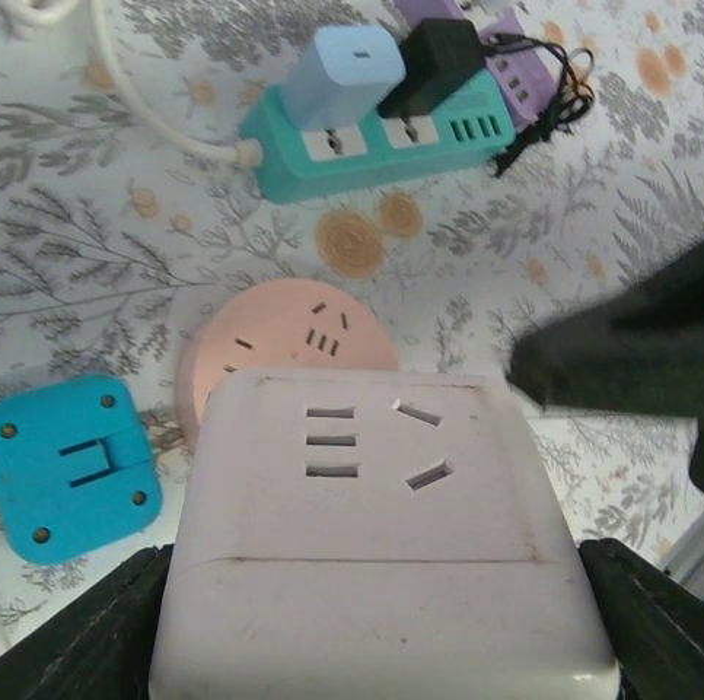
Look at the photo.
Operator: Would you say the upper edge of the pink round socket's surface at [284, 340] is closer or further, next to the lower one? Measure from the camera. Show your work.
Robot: Normal (right, down, forward): (0.47, -0.21, -0.86)
Result: further
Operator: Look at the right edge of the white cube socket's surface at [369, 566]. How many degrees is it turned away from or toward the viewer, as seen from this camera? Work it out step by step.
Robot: Normal (right, down, forward): (0.08, -0.80, -0.59)
Result: 6 deg away from the viewer
